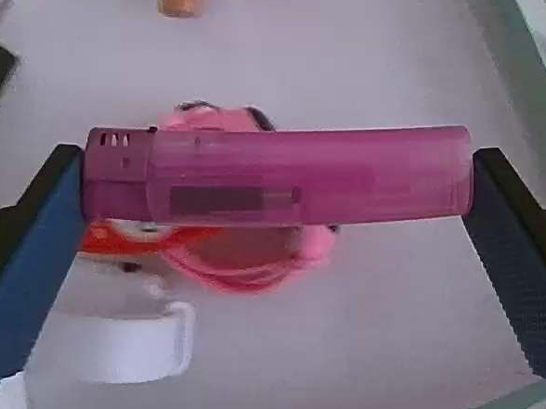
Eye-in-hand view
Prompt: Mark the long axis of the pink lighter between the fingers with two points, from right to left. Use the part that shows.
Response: 472,173 and 82,173

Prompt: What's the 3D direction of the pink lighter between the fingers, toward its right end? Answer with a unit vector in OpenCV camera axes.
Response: x=1.00, y=0.00, z=-0.02

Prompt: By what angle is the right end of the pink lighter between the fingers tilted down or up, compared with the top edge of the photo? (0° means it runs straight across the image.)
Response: 0 deg

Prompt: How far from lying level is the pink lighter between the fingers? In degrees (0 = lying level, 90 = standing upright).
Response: 6 deg

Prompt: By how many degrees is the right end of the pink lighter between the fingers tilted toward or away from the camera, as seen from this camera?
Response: toward the camera by 1 deg

